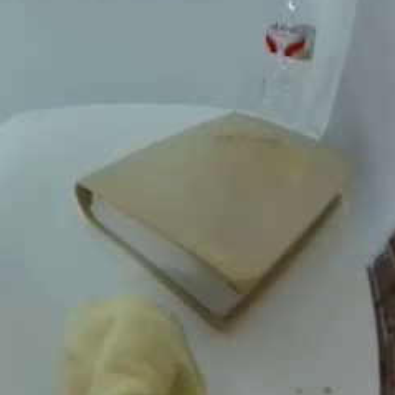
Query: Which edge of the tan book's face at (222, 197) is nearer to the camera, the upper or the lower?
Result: Lower.
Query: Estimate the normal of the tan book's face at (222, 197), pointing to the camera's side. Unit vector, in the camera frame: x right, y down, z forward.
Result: (0.05, -0.83, -0.56)
